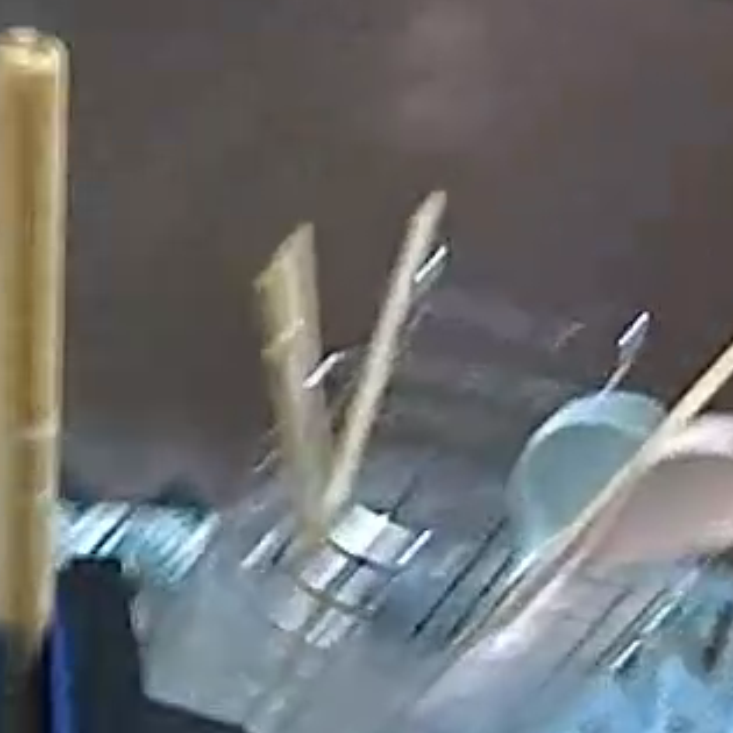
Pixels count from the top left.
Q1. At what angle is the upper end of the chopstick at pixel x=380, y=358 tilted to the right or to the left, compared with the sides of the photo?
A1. 18° right.

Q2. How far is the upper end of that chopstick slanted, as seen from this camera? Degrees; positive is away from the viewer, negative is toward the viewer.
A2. -6

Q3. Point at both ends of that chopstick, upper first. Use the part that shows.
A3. x=432, y=190 and x=325, y=525

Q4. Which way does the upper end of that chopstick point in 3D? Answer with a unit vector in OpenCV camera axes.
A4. (0.30, -0.95, -0.11)

